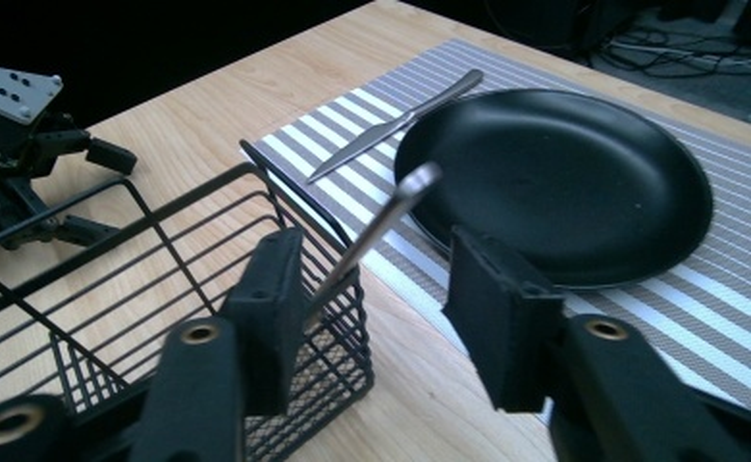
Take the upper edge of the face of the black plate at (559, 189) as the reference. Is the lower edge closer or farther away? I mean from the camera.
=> Closer.
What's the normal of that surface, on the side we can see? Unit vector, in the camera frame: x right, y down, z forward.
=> [-0.07, -0.63, -0.77]
